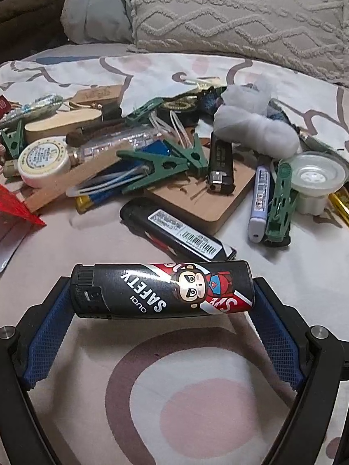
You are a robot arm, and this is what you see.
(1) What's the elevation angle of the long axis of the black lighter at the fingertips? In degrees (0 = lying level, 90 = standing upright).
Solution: 1°
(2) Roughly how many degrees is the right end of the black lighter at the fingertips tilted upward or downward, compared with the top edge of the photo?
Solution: 2° up
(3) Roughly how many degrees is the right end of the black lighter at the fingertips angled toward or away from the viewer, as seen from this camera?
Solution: 1° away
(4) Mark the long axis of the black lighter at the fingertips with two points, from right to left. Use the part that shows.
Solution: <254, 284> and <69, 292>
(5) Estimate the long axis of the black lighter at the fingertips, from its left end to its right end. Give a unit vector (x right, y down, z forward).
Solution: x=1.00, y=-0.04, z=0.07
